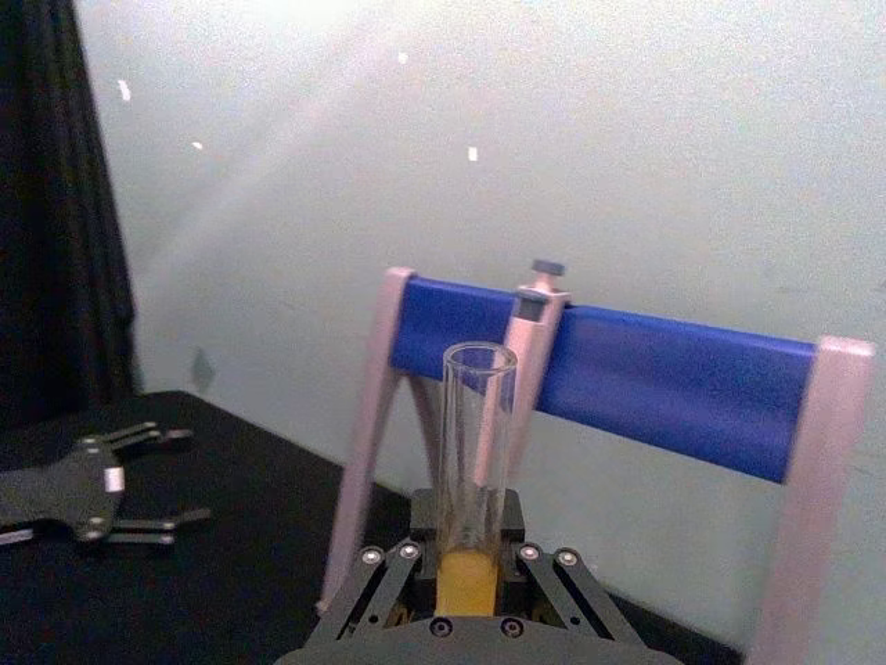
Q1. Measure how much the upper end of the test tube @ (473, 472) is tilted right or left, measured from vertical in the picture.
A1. 4° right

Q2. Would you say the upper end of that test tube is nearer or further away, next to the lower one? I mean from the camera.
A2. Nearer

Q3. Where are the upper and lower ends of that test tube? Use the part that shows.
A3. (482, 342) and (464, 616)

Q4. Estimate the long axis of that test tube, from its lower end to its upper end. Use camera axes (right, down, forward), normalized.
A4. (0.04, -0.94, -0.33)

